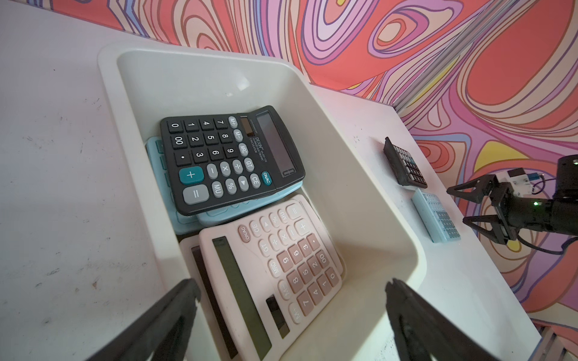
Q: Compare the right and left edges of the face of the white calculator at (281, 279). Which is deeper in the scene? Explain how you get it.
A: Normal (right, down, forward): [0.55, -0.52, -0.65]
Result: Right.
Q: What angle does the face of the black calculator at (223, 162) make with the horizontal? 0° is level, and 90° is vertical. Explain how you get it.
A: Normal (right, down, forward): [0.36, -0.50, -0.79]
Up: [0.42, -0.51, -0.75]
Result: 4°.
